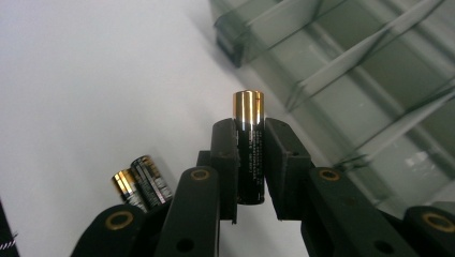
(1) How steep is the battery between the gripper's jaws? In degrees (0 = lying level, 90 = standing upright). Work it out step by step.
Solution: Ends: upper (251, 90); lower (251, 204)
Axis, lower to upper (right, down, forward): x=0.01, y=-0.99, z=0.11
Up: x=-0.07, y=-0.28, z=-0.96
Result: 10 deg
